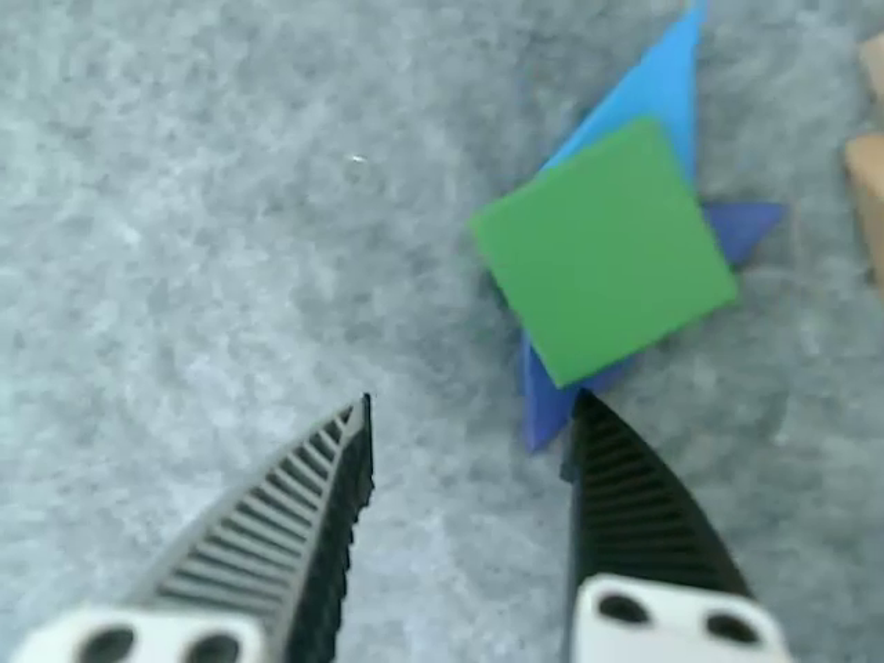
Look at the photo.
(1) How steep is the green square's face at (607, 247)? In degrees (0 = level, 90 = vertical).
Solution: 2 degrees.
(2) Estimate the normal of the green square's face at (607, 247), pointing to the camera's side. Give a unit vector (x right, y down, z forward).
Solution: (-0.10, 0.15, -0.98)
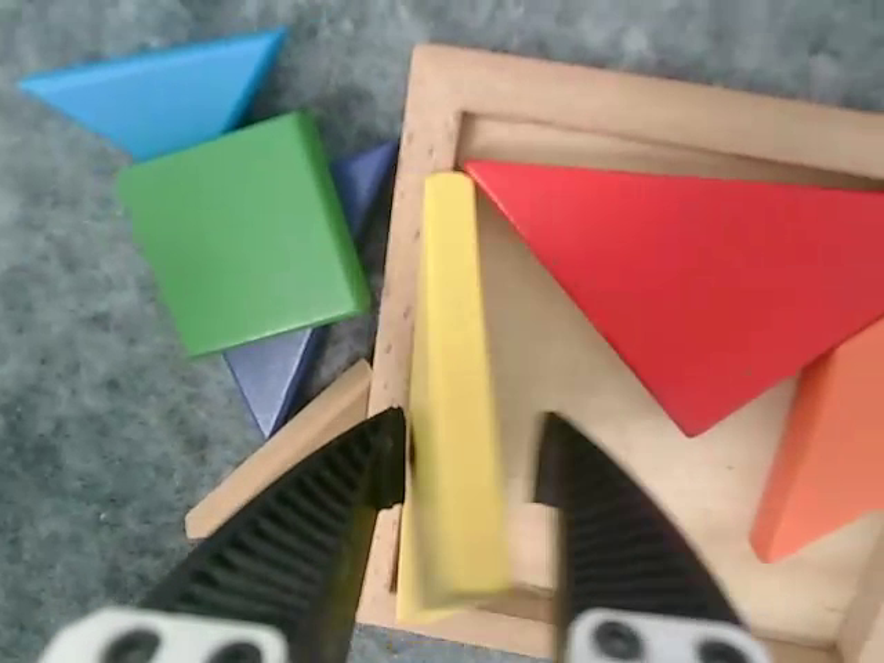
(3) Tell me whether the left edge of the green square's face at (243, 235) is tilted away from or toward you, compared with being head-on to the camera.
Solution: Away.
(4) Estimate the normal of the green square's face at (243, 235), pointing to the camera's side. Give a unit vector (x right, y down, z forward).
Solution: (-0.12, 0.27, -0.95)
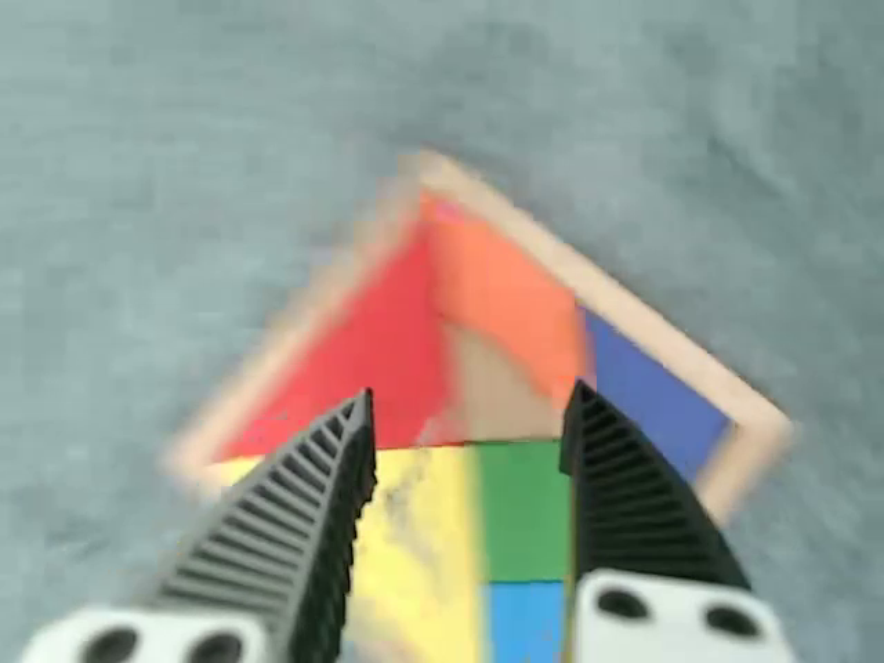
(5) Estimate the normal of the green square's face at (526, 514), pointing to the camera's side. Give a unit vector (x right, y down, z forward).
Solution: (-0.11, -0.16, -0.98)
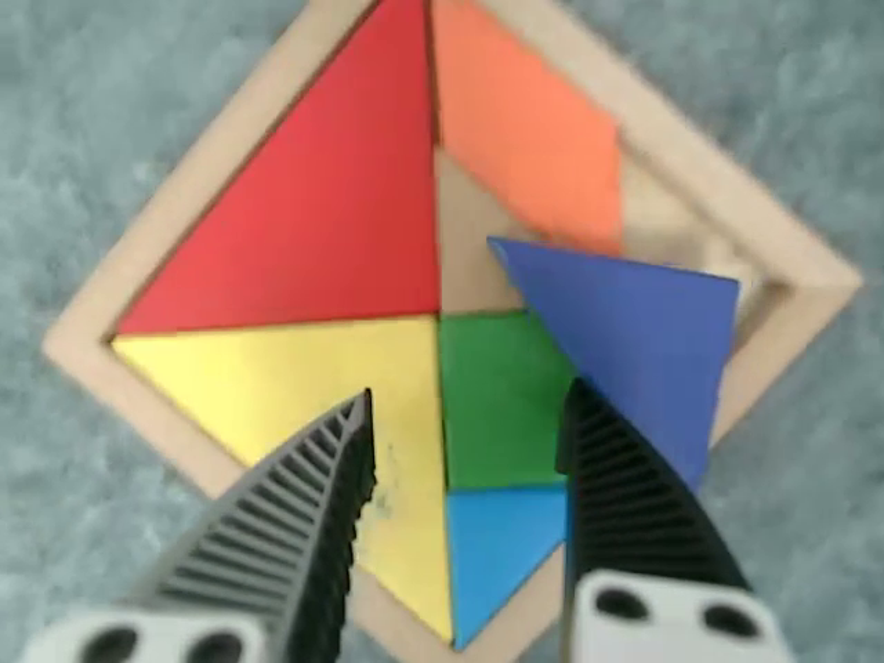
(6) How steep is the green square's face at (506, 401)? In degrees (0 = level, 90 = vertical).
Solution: 1 degree.
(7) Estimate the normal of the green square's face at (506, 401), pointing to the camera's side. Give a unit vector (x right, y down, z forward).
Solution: (-0.05, 0.06, -1.00)
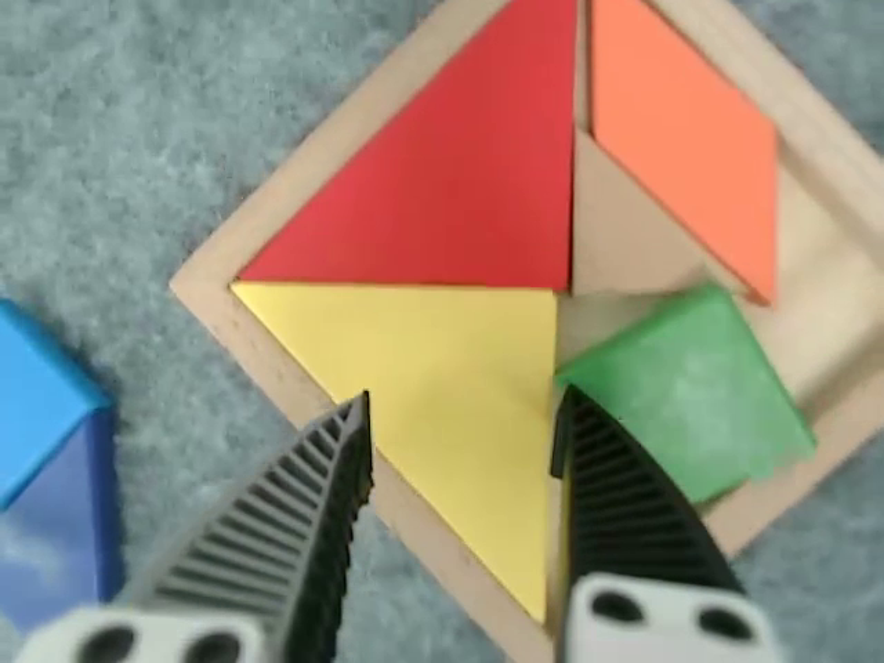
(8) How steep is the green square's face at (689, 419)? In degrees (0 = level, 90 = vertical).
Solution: 4 degrees.
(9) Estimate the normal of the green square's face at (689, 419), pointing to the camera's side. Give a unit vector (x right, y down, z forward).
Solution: (-0.16, 0.06, -0.98)
